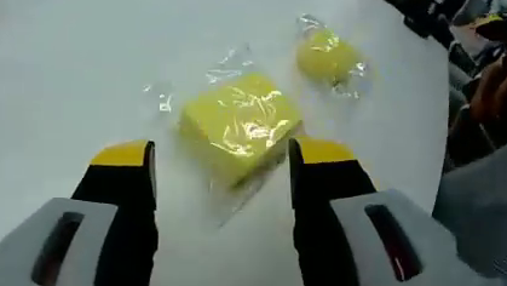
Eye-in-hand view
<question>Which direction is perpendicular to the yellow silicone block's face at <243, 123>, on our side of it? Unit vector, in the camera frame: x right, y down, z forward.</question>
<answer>(0.32, -0.47, -0.82)</answer>
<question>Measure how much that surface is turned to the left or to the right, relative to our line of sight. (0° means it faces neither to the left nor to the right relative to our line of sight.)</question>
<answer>20° right</answer>
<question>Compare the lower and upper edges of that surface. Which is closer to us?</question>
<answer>lower</answer>
